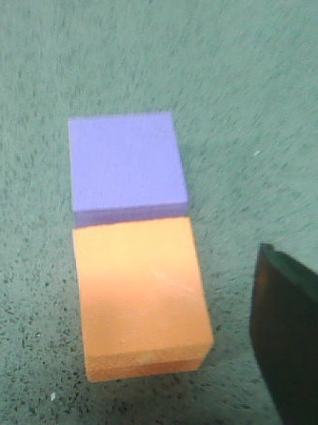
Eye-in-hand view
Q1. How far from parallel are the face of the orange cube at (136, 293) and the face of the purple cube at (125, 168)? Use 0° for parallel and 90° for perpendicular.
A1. 2°

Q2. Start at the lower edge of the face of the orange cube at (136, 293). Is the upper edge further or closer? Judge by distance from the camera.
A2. further

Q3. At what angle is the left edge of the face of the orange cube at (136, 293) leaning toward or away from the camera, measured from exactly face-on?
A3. 2° toward

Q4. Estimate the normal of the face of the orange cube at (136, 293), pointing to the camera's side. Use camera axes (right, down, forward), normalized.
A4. (0.07, -0.49, -0.87)

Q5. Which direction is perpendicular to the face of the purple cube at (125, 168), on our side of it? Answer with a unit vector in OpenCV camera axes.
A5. (0.07, -0.46, -0.88)

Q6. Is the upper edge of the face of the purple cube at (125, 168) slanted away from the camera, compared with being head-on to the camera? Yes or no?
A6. yes

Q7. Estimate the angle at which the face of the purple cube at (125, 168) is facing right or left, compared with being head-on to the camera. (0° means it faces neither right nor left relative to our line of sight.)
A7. 0°

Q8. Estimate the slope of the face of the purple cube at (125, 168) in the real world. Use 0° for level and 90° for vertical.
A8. 2°

